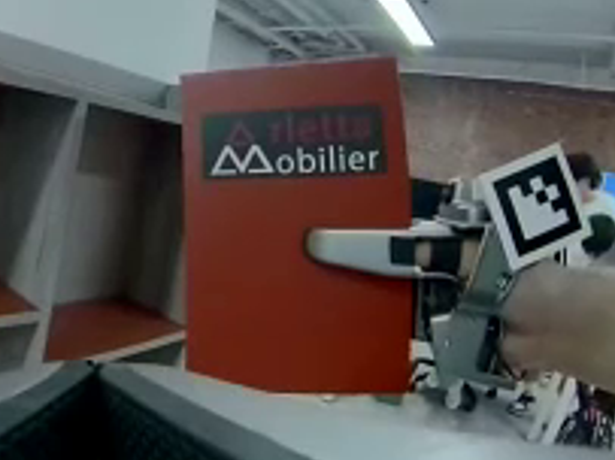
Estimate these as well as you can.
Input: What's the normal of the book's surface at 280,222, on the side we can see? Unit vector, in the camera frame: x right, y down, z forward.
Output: x=0.14, y=0.07, z=-0.99
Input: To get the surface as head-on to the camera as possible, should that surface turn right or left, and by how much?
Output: turn it left by 5°
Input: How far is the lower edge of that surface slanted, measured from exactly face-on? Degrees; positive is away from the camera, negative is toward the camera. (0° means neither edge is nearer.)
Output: 3
